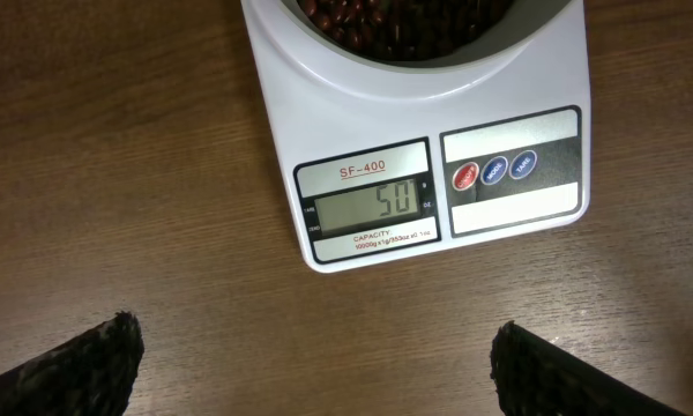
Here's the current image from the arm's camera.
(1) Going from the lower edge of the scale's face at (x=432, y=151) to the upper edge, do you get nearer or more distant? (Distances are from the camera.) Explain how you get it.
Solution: Normal (right, down, forward): [0.06, 0.28, -0.96]
Result: Nearer.
